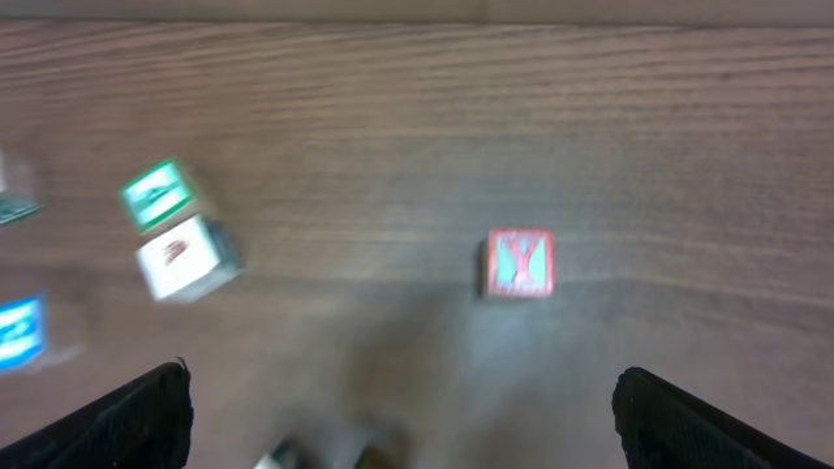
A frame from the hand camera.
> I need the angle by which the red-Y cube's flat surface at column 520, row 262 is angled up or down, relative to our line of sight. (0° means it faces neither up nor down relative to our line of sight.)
Up by 6 degrees.
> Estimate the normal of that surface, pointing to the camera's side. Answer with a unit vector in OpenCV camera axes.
(-0.13, -0.17, -0.98)
